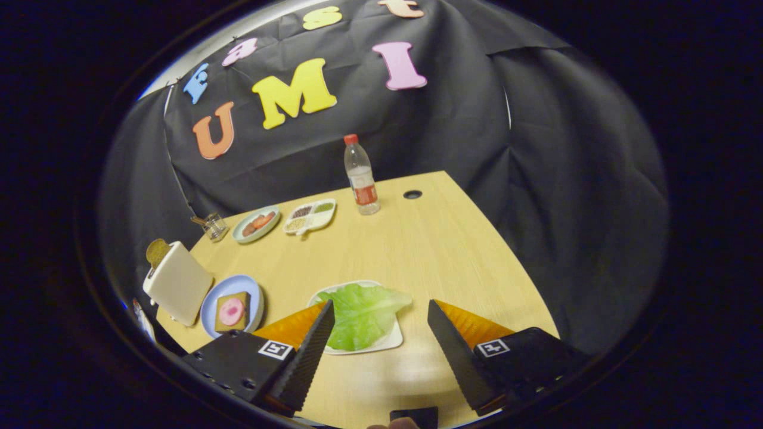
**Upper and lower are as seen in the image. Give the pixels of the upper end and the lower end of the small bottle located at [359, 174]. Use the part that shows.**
[350, 134] and [369, 214]

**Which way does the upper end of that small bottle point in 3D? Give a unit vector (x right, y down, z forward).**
x=-0.16, y=-0.87, z=-0.46

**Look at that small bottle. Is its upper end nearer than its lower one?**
Yes.

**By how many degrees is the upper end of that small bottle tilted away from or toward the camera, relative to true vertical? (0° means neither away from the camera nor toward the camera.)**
3 deg away.

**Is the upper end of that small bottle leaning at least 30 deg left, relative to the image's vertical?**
No.

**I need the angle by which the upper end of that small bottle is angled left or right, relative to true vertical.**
3 deg right.

